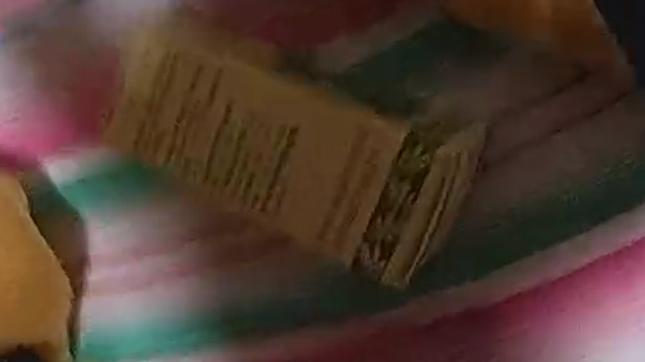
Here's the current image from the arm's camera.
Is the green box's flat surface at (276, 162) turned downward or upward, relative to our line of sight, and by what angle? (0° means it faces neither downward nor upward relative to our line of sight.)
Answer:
14 degrees down
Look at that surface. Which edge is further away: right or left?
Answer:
left
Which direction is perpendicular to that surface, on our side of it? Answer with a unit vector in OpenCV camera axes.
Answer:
(-0.43, 0.24, -0.87)
